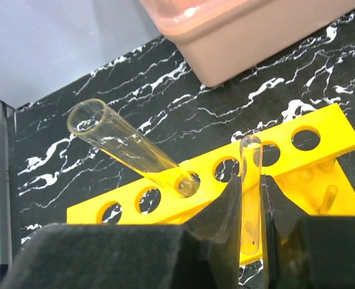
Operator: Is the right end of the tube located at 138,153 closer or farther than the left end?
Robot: Farther.
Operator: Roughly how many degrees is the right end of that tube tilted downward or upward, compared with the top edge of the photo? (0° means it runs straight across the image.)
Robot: 36 degrees down.
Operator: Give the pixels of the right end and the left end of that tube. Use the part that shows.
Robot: 194,193 and 74,106
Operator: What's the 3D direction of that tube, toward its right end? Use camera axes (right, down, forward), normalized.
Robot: (0.40, 0.43, 0.81)
